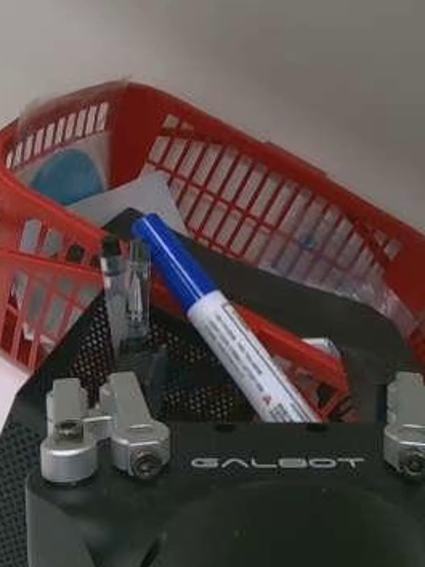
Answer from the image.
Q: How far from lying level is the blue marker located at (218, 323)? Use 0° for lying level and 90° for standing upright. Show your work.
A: Ends: lower (301, 433); upper (140, 218)
Axis, upper to lower (right, down, forward): (0.58, 0.75, -0.31)
Up: (0.39, -0.72, -0.57)
Result: 8°
